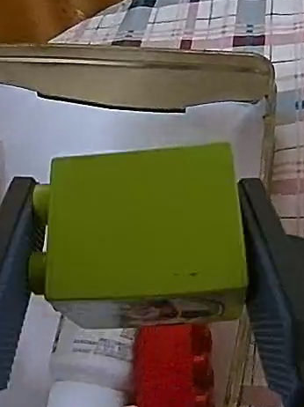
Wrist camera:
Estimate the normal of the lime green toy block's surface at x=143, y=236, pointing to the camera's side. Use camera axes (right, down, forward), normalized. (-0.10, -0.42, -0.90)
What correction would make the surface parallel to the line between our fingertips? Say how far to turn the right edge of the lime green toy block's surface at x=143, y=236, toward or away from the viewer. Turn it away from the viewer by 8°
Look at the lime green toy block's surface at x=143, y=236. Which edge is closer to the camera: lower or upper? Lower
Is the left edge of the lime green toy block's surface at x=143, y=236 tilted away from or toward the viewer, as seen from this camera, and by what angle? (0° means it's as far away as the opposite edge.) Away by 7°
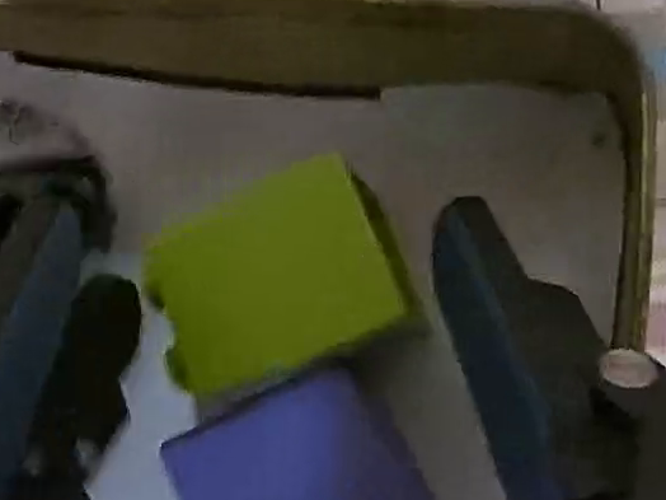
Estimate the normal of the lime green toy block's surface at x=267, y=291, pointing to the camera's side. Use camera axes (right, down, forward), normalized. (-0.23, -0.14, -0.96)
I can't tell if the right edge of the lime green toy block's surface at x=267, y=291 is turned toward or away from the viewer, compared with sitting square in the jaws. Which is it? Toward
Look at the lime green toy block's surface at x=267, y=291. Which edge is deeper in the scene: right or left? Left
